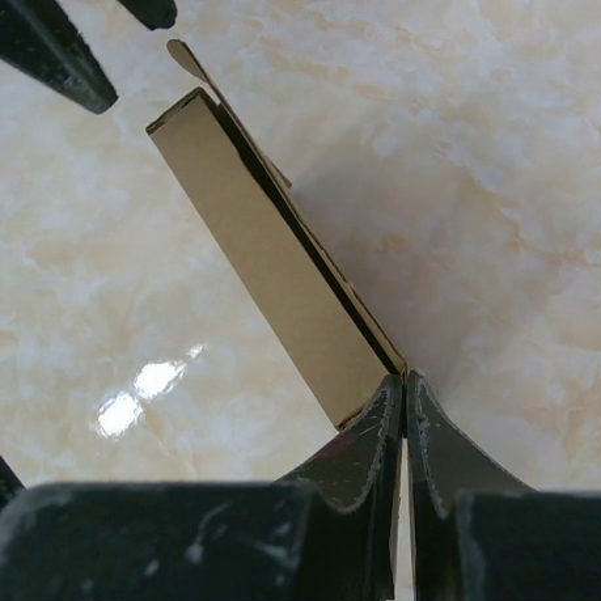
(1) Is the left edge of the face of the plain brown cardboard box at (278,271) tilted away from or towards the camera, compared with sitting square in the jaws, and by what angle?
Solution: 15° away
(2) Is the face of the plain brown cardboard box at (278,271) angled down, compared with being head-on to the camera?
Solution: no
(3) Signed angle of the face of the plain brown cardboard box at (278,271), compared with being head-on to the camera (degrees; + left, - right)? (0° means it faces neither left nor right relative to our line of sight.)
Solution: 30
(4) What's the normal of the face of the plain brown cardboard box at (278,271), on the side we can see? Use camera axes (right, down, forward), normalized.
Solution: x=-0.46, y=-0.15, z=-0.88
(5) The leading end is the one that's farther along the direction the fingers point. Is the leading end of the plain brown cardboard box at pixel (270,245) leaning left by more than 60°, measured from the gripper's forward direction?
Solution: no
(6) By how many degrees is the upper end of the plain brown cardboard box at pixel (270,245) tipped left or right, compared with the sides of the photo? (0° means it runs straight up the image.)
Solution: 32° left
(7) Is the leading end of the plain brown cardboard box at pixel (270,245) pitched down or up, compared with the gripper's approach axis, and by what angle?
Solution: 22° up
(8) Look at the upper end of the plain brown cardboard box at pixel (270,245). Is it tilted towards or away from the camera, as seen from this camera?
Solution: away
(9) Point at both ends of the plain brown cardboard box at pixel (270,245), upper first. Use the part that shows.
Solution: (148,52) and (371,405)
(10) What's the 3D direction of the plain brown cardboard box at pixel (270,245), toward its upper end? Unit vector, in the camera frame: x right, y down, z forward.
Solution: x=-0.48, y=-0.78, z=0.39
